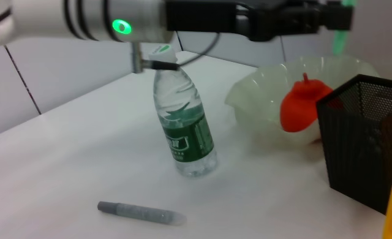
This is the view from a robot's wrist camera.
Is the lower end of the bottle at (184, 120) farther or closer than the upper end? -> farther
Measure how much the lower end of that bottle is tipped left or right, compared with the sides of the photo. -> right by 17°
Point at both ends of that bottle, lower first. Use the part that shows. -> (201, 175) and (167, 67)
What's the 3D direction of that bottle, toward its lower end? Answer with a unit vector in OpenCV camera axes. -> [0.27, 0.90, 0.35]
